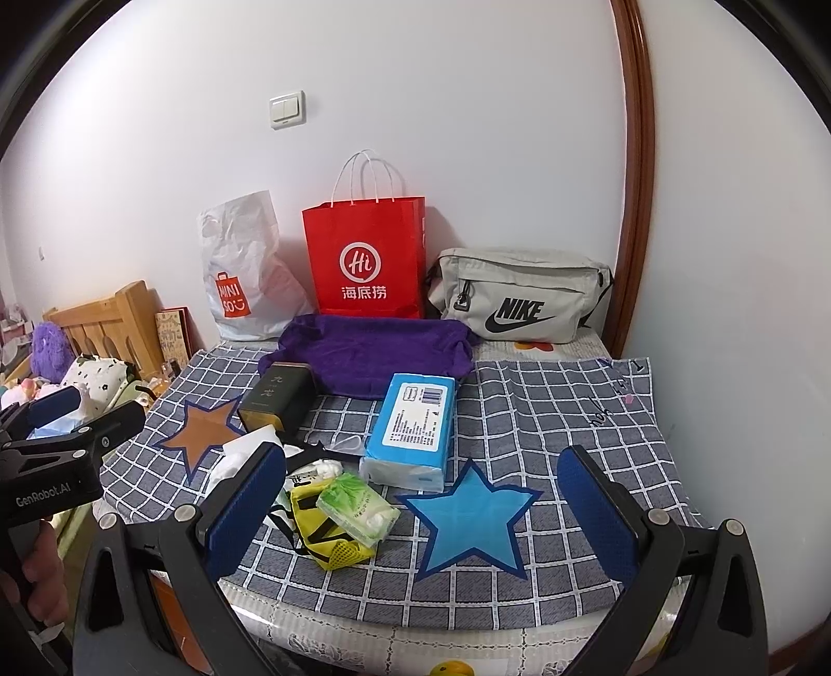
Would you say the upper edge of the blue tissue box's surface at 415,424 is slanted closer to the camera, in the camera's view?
no

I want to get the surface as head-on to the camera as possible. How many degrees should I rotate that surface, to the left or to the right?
turn it 2° right

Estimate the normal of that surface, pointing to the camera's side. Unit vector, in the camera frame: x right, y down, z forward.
(-0.02, -0.85, -0.53)

